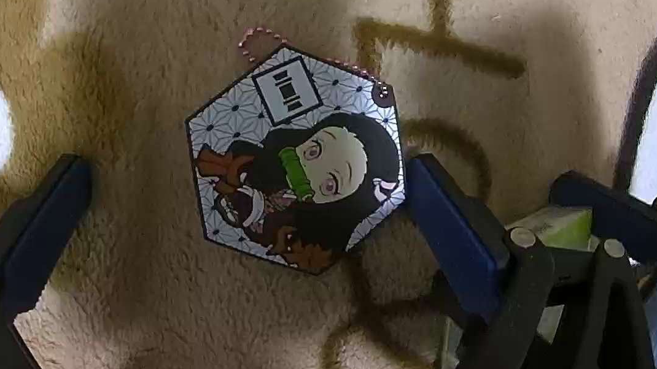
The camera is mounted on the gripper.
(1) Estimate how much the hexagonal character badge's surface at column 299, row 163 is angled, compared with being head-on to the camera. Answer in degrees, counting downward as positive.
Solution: 7
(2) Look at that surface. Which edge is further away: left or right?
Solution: The right edge
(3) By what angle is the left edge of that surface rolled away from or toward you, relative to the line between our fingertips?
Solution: Away from me by 1 degree
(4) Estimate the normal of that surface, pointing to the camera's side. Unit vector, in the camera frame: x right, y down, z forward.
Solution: [0.22, 0.17, -0.96]
